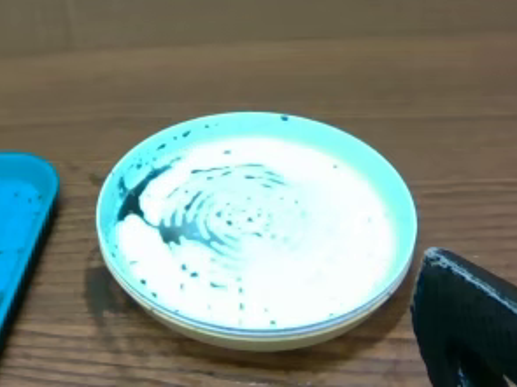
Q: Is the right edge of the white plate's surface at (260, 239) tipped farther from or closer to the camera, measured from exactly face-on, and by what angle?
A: 0°
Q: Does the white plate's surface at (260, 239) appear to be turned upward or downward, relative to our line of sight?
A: Upward
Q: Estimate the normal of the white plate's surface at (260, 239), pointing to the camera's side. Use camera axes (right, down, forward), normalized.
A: x=0.00, y=-0.74, z=-0.67
